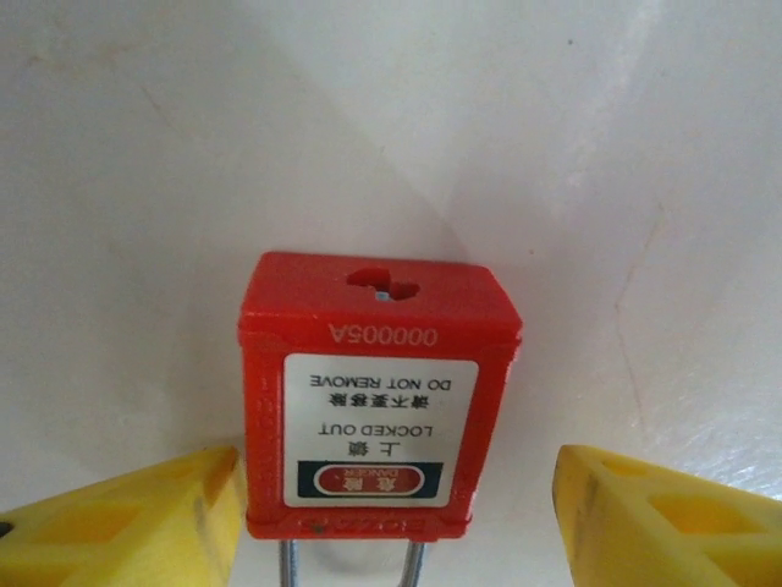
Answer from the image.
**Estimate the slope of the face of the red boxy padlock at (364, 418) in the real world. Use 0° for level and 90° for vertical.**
1°.

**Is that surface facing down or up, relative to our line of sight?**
Down.

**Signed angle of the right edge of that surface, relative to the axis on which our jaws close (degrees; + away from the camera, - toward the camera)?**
6

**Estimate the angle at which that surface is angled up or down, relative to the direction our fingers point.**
Down by 1°.

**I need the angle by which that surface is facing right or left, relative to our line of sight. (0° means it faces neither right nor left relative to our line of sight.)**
Right by 4°.

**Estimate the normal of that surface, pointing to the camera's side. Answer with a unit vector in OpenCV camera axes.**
(0.10, 0.45, -0.89)

